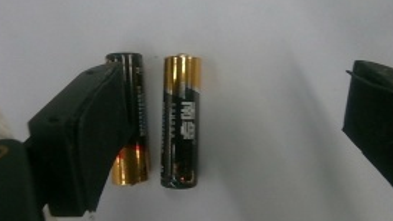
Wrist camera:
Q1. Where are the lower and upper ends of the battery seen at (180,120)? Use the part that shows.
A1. (179,188) and (182,55)

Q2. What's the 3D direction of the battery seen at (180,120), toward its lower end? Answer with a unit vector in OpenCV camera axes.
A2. x=-0.02, y=1.00, z=0.05

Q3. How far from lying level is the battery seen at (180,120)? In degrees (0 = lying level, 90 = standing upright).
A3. 2 degrees

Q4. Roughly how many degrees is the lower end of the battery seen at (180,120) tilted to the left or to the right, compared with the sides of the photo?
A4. to the left by 1 degree

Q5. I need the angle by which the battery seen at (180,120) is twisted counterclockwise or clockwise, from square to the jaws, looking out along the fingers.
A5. clockwise by 1 degree

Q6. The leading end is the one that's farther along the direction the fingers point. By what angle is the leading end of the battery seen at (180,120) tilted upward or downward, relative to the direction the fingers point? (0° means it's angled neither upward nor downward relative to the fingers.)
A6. upward by 72 degrees

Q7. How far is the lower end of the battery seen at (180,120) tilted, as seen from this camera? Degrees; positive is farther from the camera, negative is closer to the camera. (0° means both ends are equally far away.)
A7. 5

